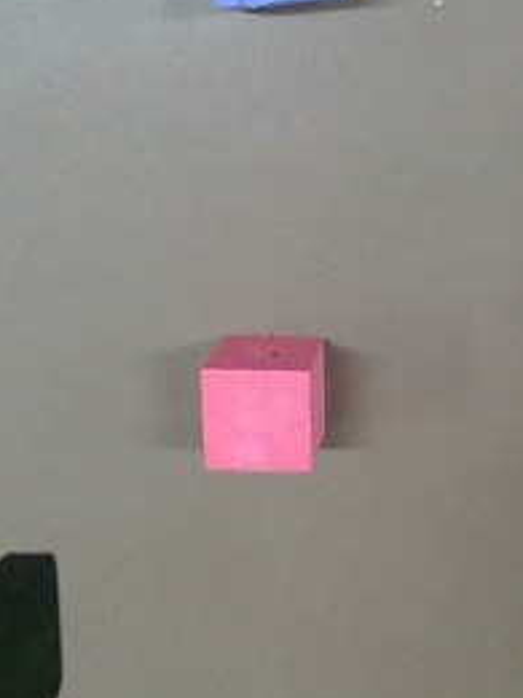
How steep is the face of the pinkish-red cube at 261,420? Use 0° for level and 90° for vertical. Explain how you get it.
Normal (right, down, forward): [-0.18, 0.31, -0.93]
Up: [-0.17, 0.30, -0.94]
Result: 1 degree
